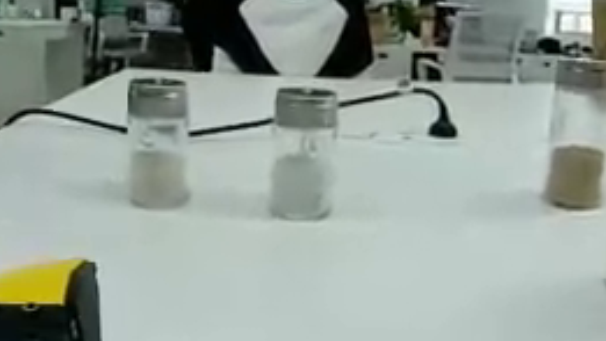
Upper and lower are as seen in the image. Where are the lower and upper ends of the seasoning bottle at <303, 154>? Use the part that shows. <297, 220> and <309, 87>
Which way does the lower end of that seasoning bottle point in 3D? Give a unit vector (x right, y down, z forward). [-0.09, 0.95, 0.30]
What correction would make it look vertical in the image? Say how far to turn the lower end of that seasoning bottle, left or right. Turn it right by 5°
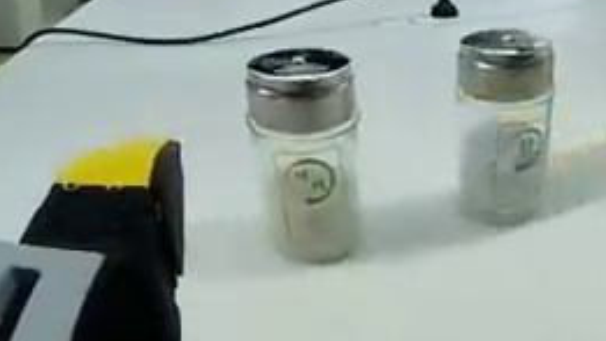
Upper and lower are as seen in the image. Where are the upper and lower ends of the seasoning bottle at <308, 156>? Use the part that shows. <301, 49> and <319, 261>
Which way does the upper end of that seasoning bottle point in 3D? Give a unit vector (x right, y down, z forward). [-0.06, -0.86, -0.50]
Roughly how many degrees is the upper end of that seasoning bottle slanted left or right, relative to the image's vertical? Left by 5°
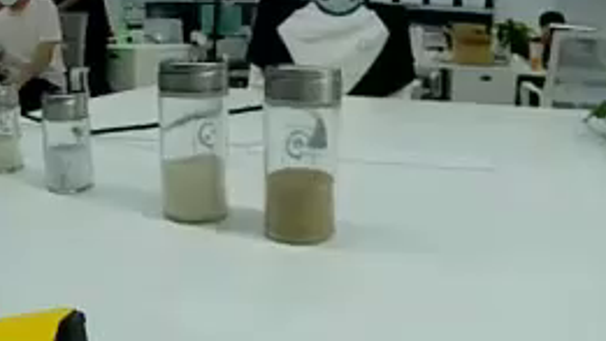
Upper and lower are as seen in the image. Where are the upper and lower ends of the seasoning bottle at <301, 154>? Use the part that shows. <302, 66> and <301, 242>
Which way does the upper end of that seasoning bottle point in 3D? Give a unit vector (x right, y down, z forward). [0.01, -0.96, -0.29]
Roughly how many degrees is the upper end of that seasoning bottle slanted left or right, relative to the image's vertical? Right by 1°
